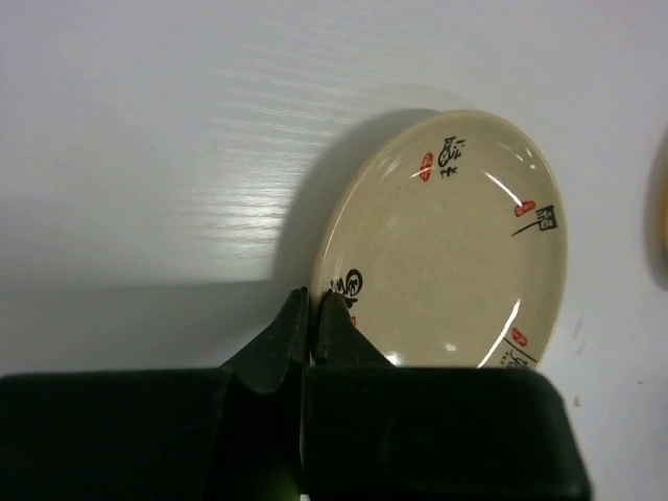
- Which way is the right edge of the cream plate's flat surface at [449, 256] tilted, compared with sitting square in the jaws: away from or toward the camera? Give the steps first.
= Normal (right, down, forward): (0.48, 0.18, -0.86)
Line between the fingertips: (1.00, -0.01, -0.01)
Result: away
